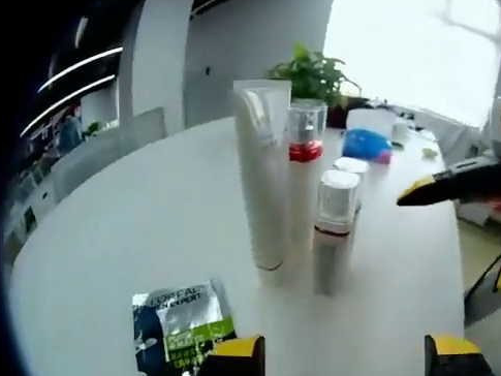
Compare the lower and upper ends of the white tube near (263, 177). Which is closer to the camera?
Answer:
upper
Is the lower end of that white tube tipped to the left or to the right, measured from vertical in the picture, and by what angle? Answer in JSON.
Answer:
{"direction": "right", "degrees": 3}
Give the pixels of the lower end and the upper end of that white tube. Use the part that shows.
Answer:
(273, 277) and (264, 78)
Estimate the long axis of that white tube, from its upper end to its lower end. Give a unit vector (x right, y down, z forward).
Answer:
[0.11, 0.90, 0.42]
